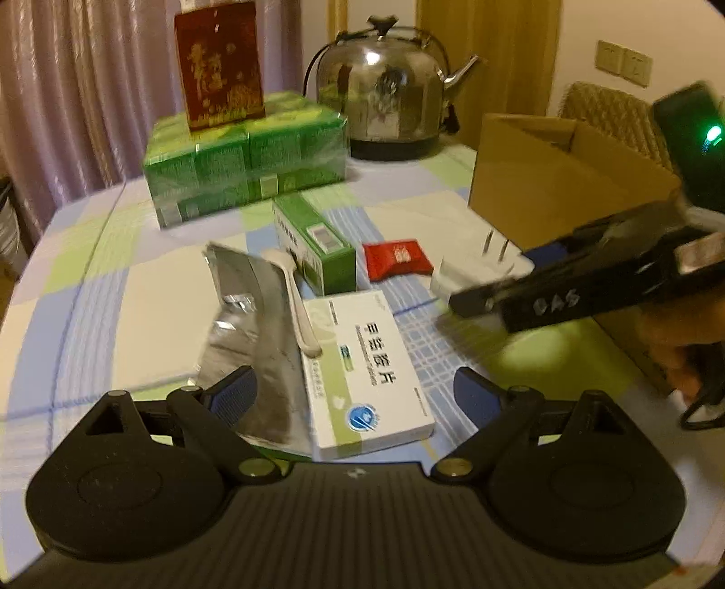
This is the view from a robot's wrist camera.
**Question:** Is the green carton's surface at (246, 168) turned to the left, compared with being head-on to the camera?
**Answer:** No

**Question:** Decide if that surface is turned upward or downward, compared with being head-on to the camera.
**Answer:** Down

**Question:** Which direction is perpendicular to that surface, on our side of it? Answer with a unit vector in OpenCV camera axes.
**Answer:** x=0.45, y=0.61, z=-0.65

